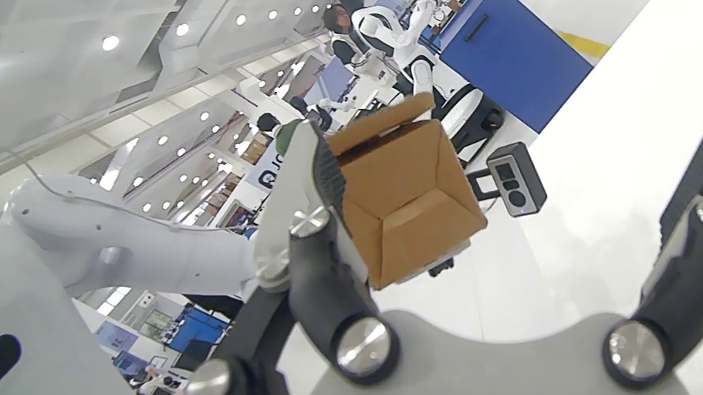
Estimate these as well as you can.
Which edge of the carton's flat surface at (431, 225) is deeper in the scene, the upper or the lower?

lower

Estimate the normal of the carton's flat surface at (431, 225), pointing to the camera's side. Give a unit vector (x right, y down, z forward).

[-0.04, 0.25, -0.97]

